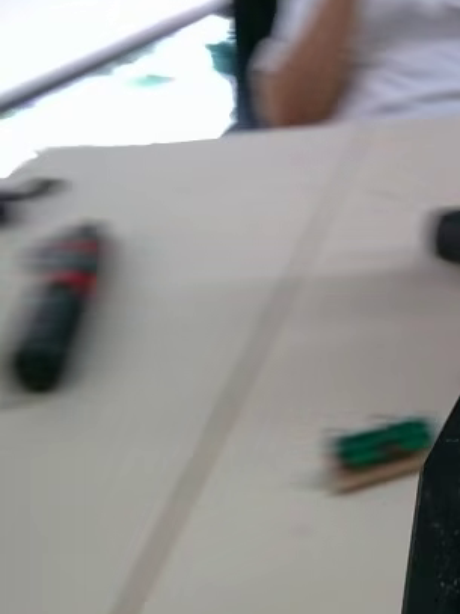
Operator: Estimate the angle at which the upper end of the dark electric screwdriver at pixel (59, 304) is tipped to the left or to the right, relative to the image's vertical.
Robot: Right by 19 deg.
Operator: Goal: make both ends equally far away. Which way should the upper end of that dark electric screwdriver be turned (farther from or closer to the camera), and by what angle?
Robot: Turn it closer to the camera by 55 deg.
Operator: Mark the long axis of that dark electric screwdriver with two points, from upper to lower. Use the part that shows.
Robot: (87, 223) and (30, 390)
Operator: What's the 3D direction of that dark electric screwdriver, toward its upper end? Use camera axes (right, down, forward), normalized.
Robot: x=-0.03, y=-0.57, z=0.82
